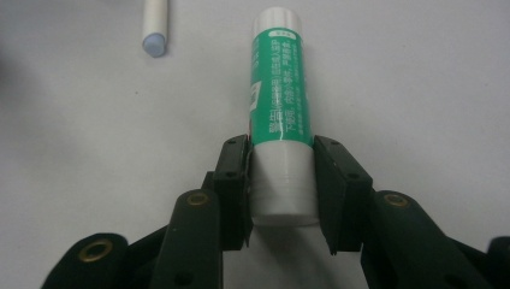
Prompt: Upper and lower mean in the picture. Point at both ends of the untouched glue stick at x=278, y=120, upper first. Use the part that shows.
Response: x=270, y=8 and x=286, y=225

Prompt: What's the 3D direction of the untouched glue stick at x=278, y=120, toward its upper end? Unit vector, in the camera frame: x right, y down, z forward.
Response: [-0.02, -0.91, 0.42]

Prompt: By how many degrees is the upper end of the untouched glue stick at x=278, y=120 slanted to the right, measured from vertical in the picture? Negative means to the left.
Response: -4

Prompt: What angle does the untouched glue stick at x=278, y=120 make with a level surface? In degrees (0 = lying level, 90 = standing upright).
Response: 0°

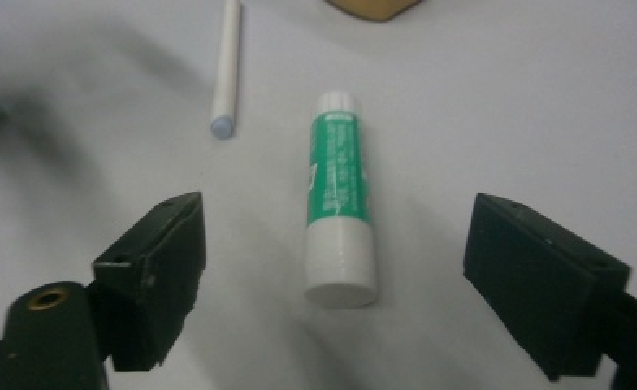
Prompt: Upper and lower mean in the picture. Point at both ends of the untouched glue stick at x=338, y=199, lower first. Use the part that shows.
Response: x=339, y=307 and x=337, y=91

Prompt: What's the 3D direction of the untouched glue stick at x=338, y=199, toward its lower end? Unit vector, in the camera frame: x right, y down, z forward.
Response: [-0.02, 0.83, -0.56]

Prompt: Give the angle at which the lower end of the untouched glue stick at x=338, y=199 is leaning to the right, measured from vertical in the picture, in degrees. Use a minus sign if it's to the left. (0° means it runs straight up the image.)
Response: 1

